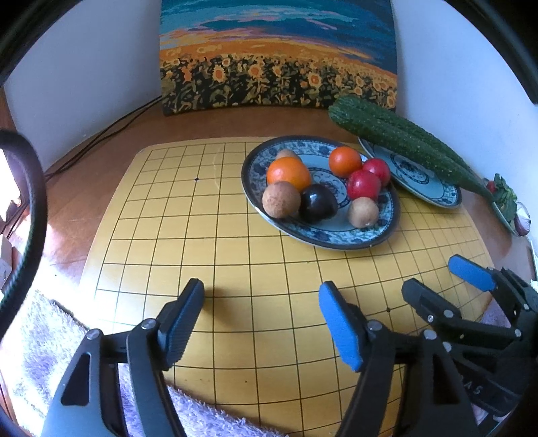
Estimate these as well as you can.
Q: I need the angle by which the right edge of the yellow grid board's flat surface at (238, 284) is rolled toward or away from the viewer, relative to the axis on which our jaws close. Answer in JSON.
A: {"direction": "away", "degrees": 2}
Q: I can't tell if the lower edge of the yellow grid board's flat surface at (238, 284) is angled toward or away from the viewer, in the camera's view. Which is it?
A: Toward
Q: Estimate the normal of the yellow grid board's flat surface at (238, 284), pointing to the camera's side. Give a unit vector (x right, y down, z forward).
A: x=0.08, y=-0.64, z=-0.77
